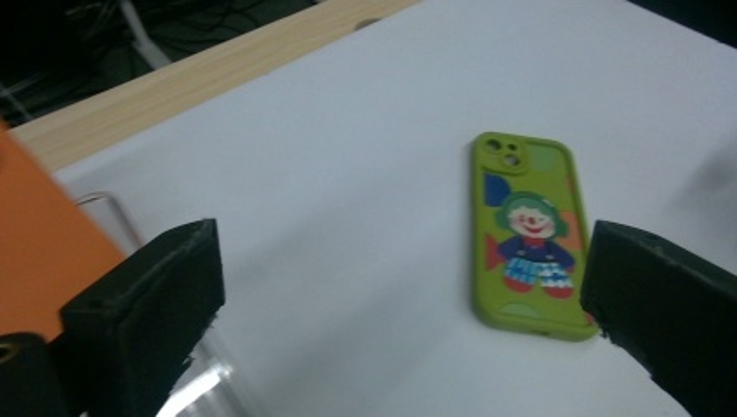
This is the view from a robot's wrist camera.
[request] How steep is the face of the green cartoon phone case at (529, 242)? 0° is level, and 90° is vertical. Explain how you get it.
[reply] Normal (right, down, forward): [0.05, -0.55, -0.84]
Up: [0.03, -0.54, -0.84]
Result: 1°
